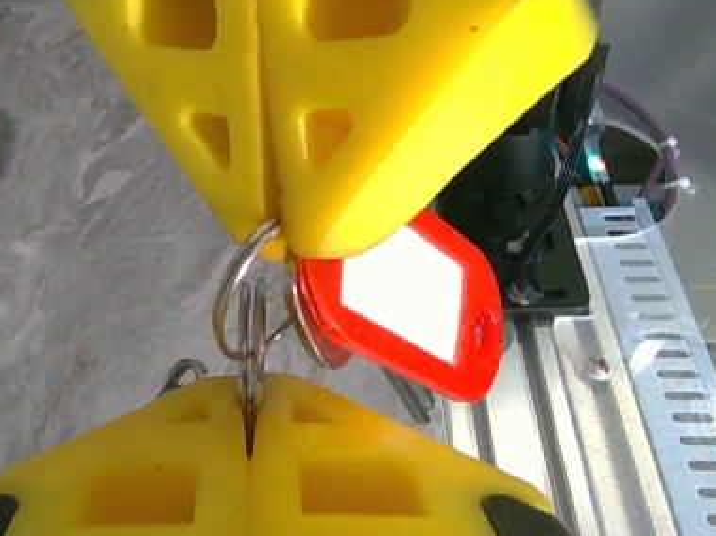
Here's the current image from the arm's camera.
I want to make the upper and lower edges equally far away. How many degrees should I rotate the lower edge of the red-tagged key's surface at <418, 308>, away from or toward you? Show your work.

Normal (right, down, forward): [0.82, -0.06, -0.57]
Result: Turn it away from me by 4°

